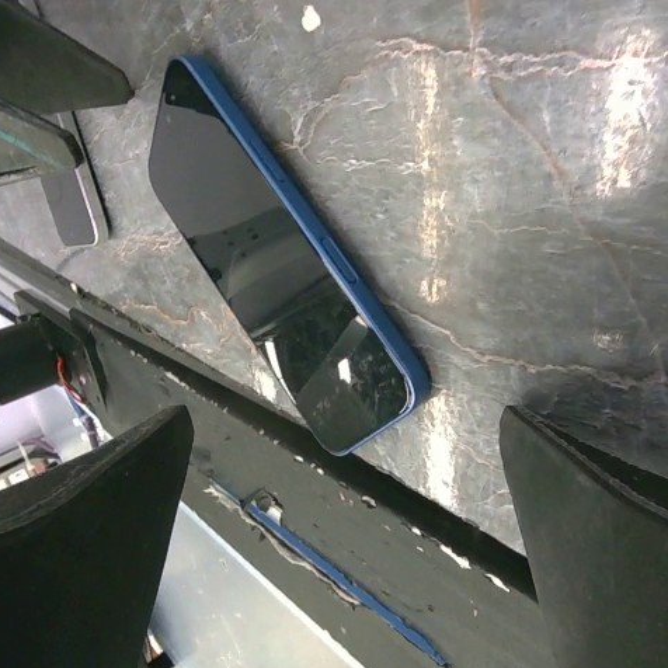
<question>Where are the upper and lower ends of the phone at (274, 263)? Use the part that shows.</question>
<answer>(150, 73) and (383, 430)</answer>
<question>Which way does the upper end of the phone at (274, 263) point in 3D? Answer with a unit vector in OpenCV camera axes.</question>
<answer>[-0.54, -0.83, 0.14]</answer>
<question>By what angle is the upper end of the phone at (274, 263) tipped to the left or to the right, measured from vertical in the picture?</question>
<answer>33 deg left</answer>
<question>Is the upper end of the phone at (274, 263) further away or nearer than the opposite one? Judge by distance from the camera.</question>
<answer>Further away</answer>
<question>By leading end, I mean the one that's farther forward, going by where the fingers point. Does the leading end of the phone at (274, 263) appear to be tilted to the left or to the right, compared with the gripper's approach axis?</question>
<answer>Left</answer>
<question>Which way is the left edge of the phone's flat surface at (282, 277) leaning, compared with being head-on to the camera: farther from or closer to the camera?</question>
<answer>Farther</answer>
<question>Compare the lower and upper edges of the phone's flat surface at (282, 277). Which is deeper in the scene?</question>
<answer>Lower</answer>
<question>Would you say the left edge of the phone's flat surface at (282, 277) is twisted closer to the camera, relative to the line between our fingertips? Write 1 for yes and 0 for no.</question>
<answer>0</answer>
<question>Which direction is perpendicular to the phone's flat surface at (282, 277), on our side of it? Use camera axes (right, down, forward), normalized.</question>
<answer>[-0.72, 0.37, -0.58]</answer>
